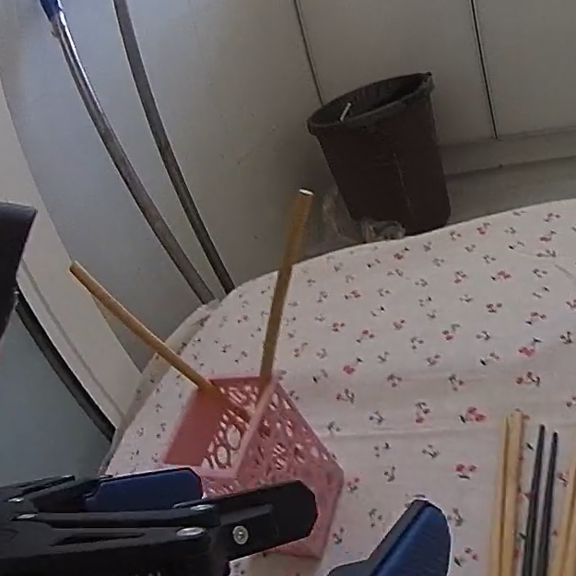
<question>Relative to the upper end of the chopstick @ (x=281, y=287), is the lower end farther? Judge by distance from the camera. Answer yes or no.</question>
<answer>Yes.</answer>
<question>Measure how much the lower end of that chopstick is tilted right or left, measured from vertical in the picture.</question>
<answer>Left by 13 deg.</answer>
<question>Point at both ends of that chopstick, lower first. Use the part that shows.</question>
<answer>(x=263, y=386) and (x=307, y=189)</answer>
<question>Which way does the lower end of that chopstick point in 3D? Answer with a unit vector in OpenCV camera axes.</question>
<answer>x=-0.22, y=0.93, z=0.30</answer>
